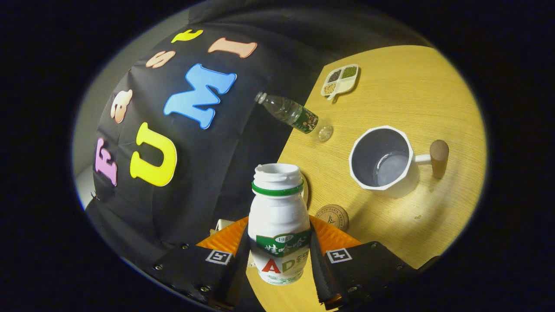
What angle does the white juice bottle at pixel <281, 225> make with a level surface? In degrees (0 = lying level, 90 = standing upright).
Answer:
25 degrees
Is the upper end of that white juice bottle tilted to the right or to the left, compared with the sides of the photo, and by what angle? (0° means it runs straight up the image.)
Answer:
To the left by 6 degrees
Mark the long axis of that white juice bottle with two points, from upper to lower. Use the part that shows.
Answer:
<275, 163> and <287, 285>
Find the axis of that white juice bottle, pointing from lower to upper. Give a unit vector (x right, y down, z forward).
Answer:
x=-0.07, y=-1.00, z=0.03
